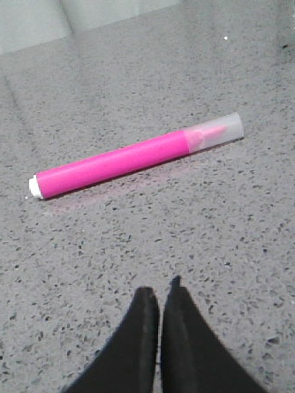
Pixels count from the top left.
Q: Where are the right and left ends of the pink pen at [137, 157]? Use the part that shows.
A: [242, 124] and [30, 190]
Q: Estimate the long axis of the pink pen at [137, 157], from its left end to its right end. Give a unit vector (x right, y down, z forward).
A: x=0.95, y=-0.31, z=0.05
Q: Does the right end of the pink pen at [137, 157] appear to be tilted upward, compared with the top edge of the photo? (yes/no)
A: Yes.
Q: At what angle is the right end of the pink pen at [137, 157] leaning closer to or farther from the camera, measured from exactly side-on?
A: 3 deg farther.
